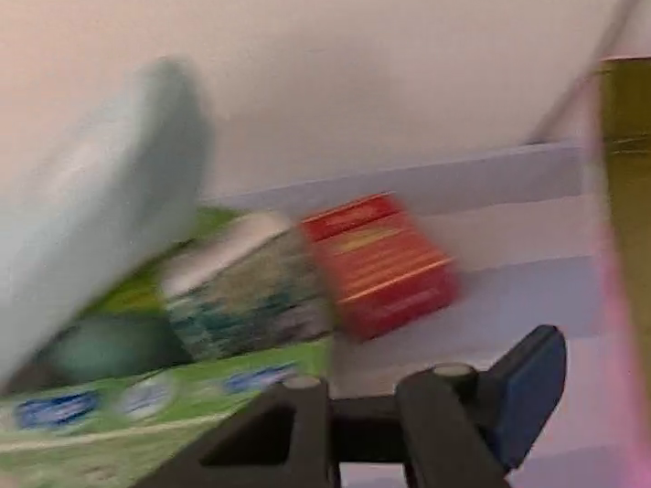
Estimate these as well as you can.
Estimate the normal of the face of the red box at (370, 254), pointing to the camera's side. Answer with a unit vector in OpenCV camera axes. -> (-0.24, -0.79, -0.56)
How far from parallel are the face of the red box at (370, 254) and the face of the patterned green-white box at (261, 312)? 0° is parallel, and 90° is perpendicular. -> 89 degrees.
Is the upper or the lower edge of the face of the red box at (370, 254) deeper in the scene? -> The upper edge.
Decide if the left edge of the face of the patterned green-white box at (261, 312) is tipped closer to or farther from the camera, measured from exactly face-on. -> Closer to the camera.
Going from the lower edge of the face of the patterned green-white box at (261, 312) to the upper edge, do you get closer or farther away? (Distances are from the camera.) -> Closer.
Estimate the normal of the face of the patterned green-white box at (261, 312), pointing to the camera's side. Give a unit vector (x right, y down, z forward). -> (0.46, 0.40, -0.79)
